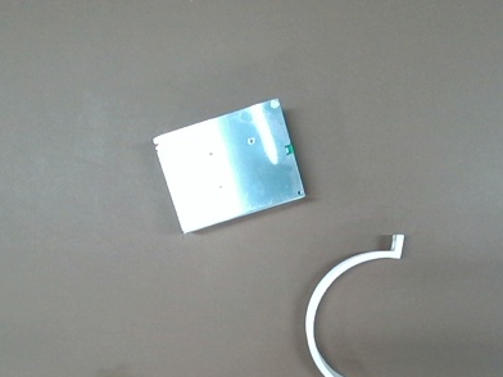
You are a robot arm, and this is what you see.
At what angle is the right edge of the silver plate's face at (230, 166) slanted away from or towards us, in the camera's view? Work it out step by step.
Normal (right, down, forward): x=-0.05, y=-0.04, z=-1.00
Result: 5 degrees towards
